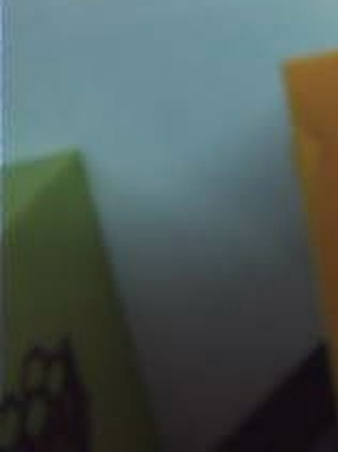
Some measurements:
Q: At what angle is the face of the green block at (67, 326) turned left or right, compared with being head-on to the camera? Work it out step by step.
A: Normal (right, down, forward): x=0.94, y=-0.19, z=-0.27
Result: right by 69 degrees
